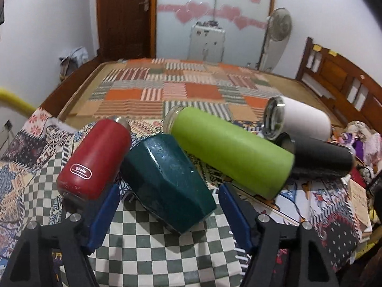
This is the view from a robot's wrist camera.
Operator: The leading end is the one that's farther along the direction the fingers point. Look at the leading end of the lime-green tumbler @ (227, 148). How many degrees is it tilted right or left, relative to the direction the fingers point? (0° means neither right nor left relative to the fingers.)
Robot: 51° left
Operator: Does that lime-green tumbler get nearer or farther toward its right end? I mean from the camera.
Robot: nearer
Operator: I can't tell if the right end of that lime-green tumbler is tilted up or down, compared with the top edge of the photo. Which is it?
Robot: down
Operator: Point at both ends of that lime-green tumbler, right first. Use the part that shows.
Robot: (284, 184) and (166, 114)
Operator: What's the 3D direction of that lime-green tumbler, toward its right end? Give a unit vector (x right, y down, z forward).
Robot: [0.79, 0.48, -0.37]
